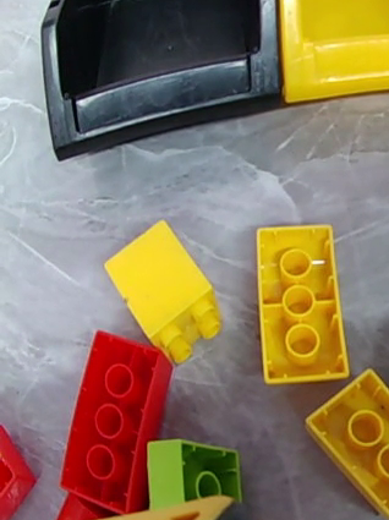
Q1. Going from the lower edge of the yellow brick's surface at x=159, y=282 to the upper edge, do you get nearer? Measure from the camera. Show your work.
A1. Normal (right, down, forward): (-0.17, -0.46, -0.87)
Result: no

